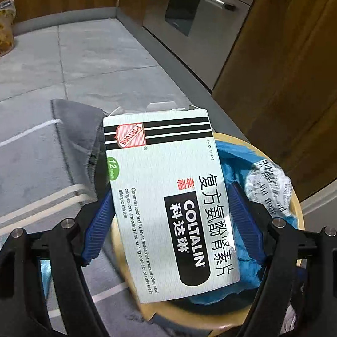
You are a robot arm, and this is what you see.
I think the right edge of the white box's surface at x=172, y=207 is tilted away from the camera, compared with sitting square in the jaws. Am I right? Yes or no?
yes
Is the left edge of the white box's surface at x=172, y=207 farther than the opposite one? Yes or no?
no
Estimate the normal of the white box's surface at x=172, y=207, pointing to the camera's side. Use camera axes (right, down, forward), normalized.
(0.17, -0.13, -0.98)
